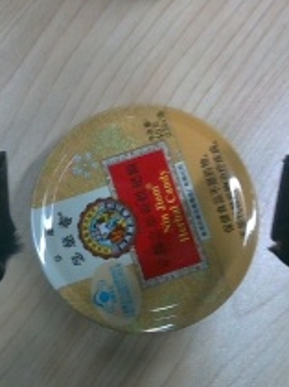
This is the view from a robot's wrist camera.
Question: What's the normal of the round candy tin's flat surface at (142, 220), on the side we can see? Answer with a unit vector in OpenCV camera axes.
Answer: [0.07, -0.07, -1.00]

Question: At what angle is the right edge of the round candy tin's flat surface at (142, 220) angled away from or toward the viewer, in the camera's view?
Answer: 3 degrees away

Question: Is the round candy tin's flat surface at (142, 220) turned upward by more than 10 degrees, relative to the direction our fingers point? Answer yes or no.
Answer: Yes

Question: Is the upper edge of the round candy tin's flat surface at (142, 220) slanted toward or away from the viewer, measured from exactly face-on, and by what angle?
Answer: 0 degrees

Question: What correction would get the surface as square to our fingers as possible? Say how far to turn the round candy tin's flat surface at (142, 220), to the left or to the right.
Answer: Turn it 2 degrees right

